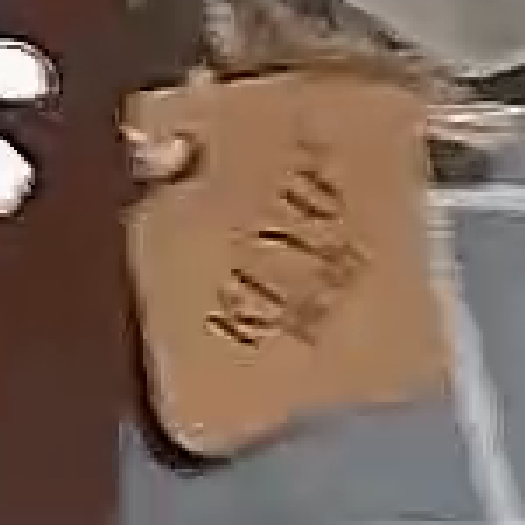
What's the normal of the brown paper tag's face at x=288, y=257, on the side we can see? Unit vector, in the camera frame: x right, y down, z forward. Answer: [0.50, 0.07, -0.86]
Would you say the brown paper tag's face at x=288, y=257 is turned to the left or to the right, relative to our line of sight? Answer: to the right
